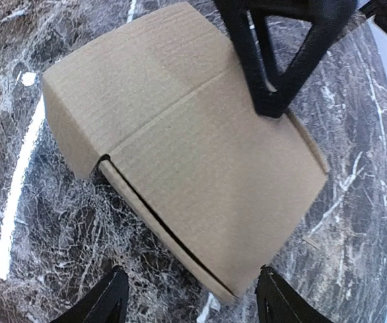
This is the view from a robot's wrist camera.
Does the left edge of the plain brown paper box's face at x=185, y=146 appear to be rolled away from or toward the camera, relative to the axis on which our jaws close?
Toward.

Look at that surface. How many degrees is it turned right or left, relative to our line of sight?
Right by 17 degrees.

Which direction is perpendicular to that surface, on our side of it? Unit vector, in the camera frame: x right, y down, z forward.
(0.31, -0.16, -0.94)

